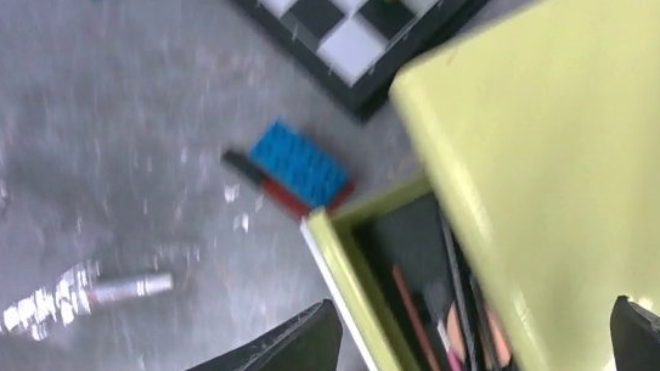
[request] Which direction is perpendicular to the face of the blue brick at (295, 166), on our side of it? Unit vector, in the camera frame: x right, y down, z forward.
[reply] [-0.22, -0.16, -0.96]
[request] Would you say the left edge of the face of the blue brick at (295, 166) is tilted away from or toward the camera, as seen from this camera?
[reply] away
